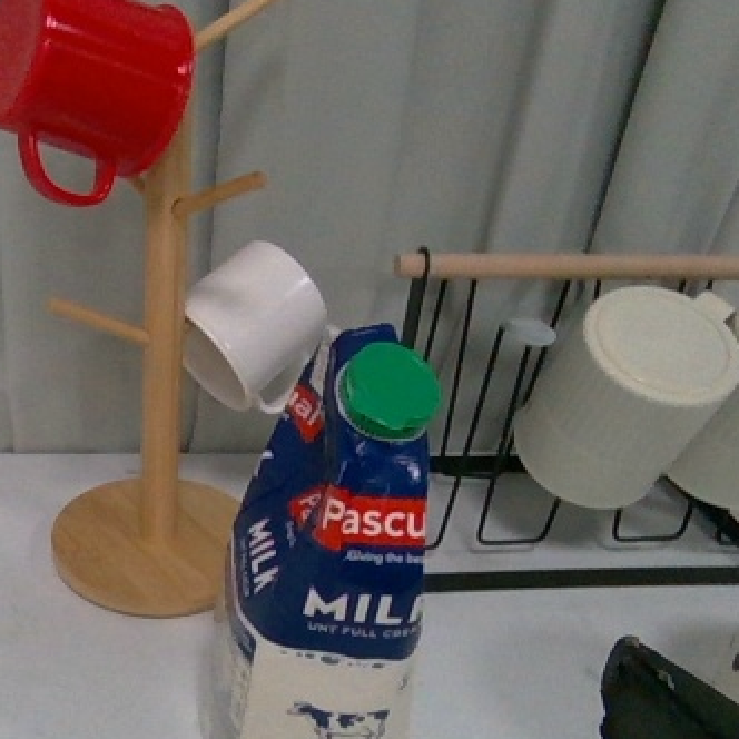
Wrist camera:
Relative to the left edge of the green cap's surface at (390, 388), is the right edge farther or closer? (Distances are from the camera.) Farther.
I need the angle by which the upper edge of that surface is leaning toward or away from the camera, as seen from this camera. Away by 34 degrees.
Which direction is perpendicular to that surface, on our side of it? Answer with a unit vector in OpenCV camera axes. (0.29, -0.55, -0.78)
